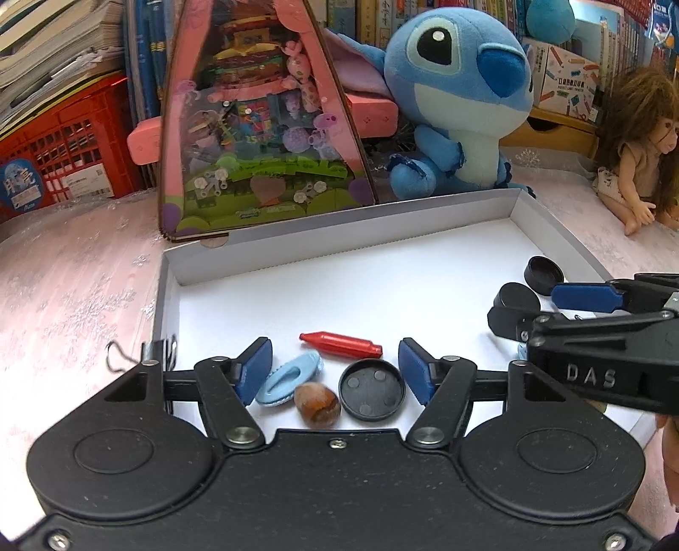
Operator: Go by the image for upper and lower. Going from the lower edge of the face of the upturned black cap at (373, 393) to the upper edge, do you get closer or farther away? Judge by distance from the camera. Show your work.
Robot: Normal (right, down, forward): [-0.03, -0.60, -0.80]
Result: farther away
